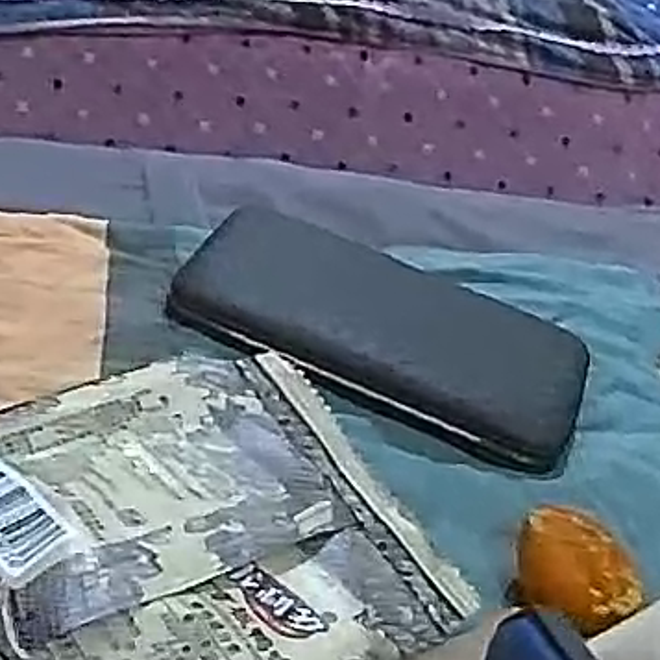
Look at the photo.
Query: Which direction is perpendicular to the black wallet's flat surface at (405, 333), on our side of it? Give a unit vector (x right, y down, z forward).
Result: [0.25, -0.76, -0.60]
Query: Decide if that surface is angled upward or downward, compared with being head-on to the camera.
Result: up
